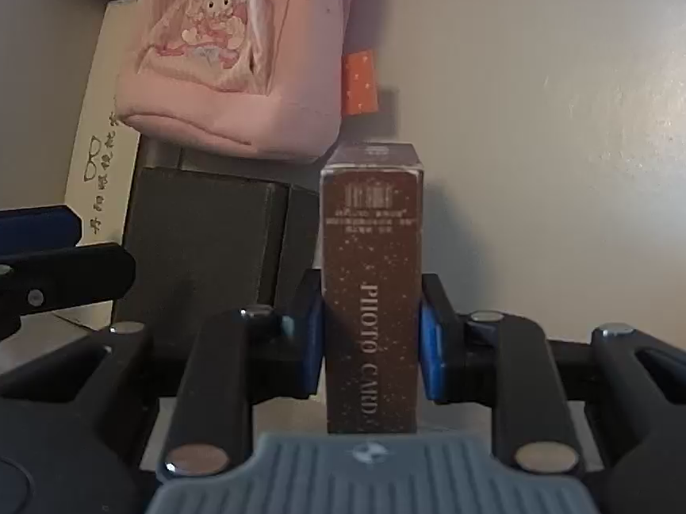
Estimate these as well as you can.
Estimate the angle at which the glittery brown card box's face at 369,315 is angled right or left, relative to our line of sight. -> 1 deg left
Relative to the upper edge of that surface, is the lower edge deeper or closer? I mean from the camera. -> Deeper
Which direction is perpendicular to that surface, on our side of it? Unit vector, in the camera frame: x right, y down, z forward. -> (-0.06, 0.28, -0.96)
